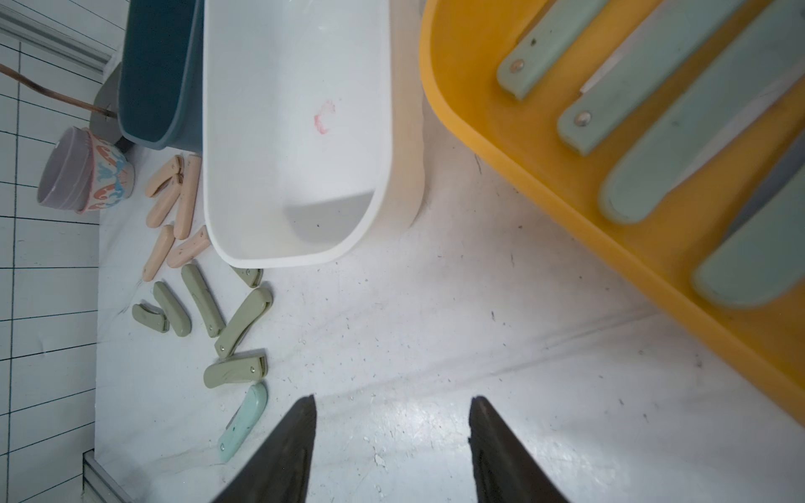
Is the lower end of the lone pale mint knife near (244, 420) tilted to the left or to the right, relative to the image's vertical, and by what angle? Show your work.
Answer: Ends: lower (219, 462); upper (265, 383)
Result: To the left by 30 degrees
